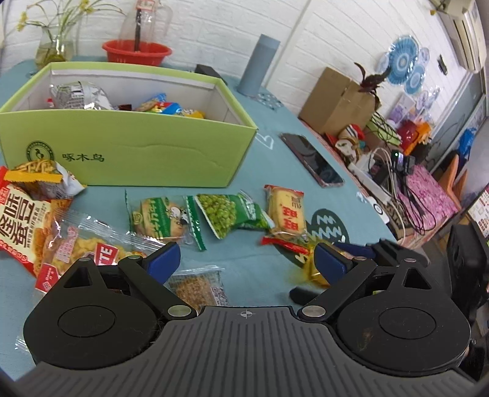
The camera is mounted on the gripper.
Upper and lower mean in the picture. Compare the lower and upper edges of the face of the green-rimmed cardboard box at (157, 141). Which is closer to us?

The upper edge.

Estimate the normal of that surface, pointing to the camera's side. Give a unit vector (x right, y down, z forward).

[0.33, 0.75, -0.58]

